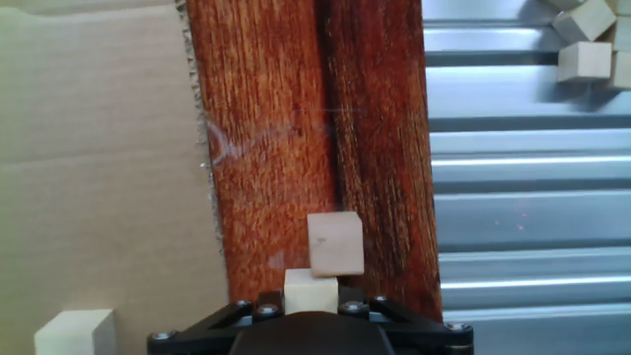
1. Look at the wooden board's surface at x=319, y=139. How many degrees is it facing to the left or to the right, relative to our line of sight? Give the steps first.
Normal (right, down, forward): (0.05, 0.13, -0.99)
Result: Right by 3°
